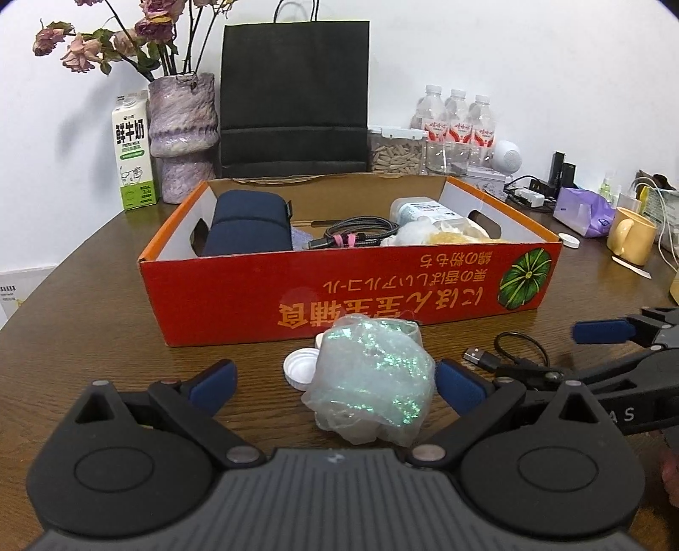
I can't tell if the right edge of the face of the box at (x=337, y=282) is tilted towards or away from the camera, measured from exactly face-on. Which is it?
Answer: away
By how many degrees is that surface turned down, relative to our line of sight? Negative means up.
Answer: 34
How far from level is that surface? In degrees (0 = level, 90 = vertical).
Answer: 88 degrees
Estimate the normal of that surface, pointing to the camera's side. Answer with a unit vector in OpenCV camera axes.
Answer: (0.18, 0.53, -0.83)
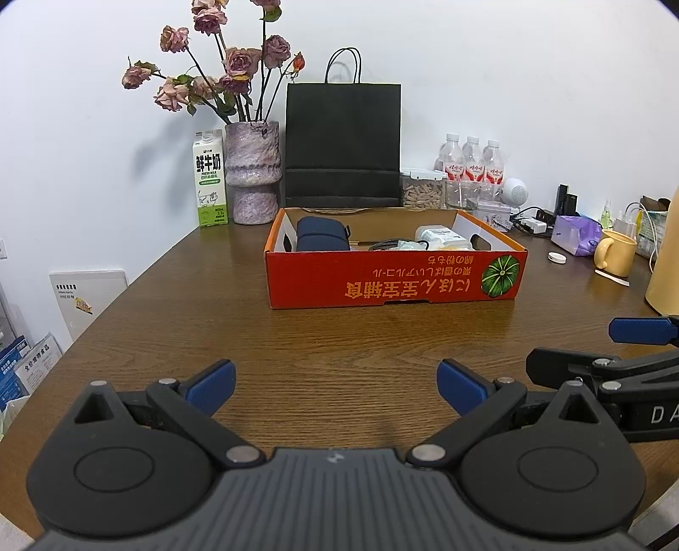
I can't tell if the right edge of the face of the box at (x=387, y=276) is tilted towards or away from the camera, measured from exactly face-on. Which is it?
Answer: away
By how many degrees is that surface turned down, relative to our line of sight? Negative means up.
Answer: 28
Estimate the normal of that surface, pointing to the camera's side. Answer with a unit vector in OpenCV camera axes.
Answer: (0.08, 0.45, -0.89)
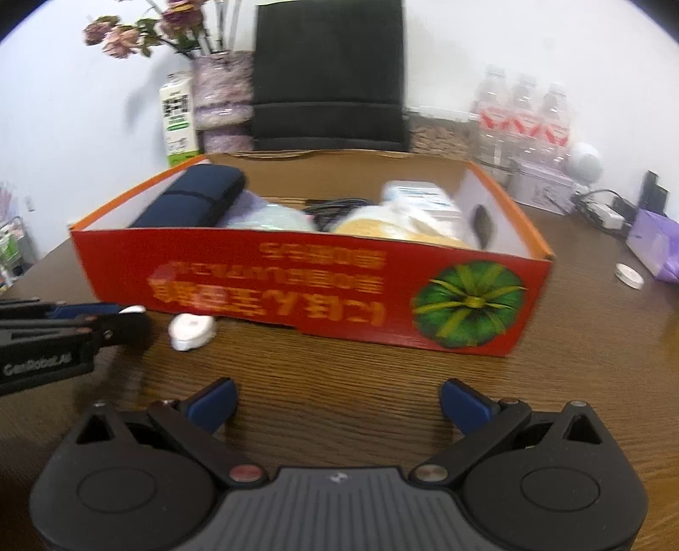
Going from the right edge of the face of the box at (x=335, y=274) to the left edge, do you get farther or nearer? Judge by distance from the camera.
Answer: farther
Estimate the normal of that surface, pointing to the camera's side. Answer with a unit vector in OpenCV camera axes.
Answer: (-0.18, 0.57, -0.81)
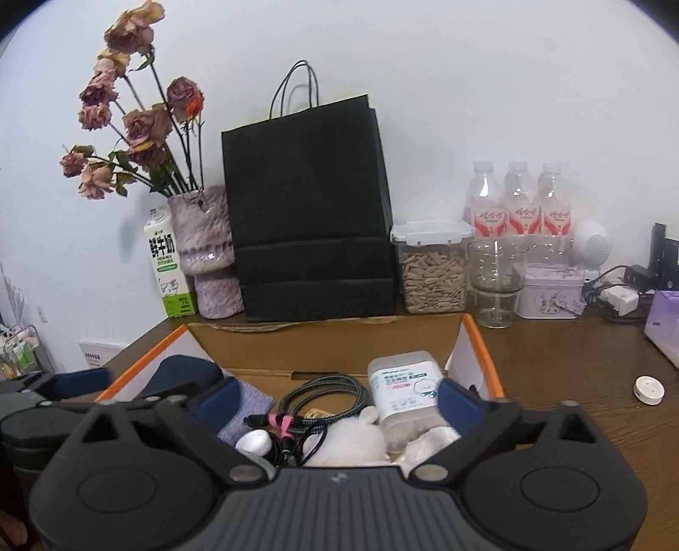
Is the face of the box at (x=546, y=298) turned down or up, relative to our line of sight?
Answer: down
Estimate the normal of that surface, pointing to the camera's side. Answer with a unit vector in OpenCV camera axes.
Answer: (-0.32, 0.25, -0.91)
